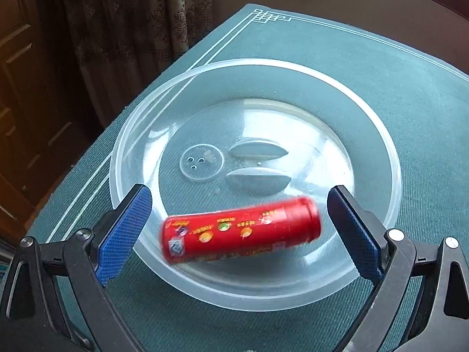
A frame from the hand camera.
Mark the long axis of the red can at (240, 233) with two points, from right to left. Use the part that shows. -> (319, 215) and (161, 241)
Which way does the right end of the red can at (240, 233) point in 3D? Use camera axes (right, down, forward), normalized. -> (0.99, -0.16, 0.03)
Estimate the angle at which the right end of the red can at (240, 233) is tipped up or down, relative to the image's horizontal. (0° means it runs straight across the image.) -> Up by 9°
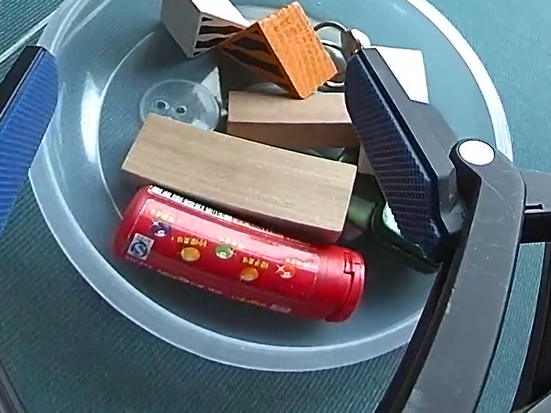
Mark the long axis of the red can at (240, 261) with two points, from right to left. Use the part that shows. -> (362, 293) and (123, 215)
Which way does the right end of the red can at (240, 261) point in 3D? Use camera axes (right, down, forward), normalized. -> (0.93, 0.34, 0.16)
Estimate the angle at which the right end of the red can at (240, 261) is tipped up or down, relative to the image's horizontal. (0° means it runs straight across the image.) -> Down by 18°
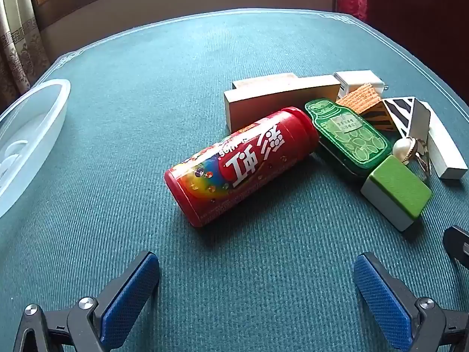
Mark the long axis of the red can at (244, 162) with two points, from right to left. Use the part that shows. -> (311, 121) and (179, 205)
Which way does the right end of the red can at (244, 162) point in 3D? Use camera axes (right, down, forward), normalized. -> (0.80, -0.52, 0.30)
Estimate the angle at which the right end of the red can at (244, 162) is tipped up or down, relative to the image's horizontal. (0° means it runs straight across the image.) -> Up by 33°
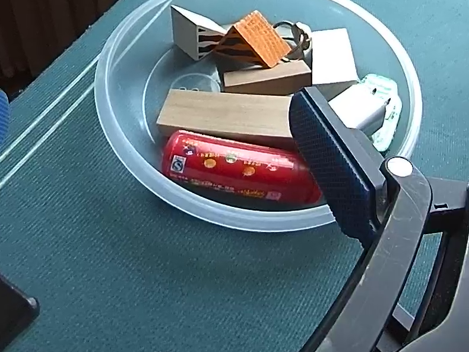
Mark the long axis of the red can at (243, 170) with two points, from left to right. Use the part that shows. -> (164, 149) and (323, 186)
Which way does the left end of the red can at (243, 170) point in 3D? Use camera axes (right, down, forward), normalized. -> (-0.96, -0.27, -0.03)
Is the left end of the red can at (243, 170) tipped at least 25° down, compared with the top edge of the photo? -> No
